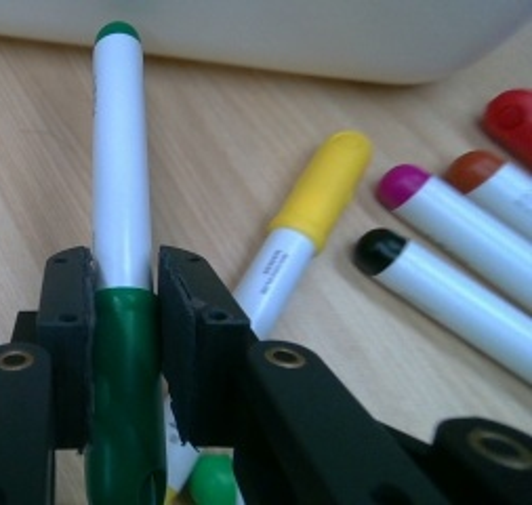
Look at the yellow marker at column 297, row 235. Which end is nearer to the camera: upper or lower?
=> The lower end
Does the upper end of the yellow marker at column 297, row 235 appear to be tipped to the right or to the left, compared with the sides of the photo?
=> To the right
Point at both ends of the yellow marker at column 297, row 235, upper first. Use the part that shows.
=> column 358, row 132 and column 243, row 328
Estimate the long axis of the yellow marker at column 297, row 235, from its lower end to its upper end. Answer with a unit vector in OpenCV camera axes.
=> x=0.44, y=-0.78, z=0.44
